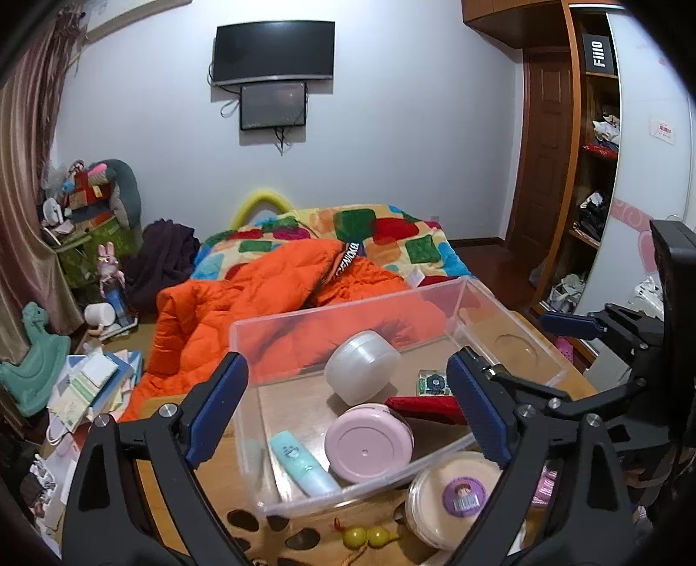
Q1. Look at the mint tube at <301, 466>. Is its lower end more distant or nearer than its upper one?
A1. Nearer.

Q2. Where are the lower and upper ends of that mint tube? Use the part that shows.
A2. <329, 497> and <275, 434>

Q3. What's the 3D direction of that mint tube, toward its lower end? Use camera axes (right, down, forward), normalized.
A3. x=0.66, y=0.43, z=-0.61

